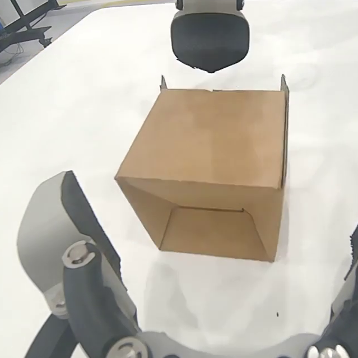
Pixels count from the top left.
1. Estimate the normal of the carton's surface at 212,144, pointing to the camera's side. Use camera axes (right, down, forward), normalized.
[-0.23, -0.65, -0.73]
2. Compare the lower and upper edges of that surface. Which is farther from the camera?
Upper
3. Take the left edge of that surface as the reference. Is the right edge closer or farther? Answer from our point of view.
Closer
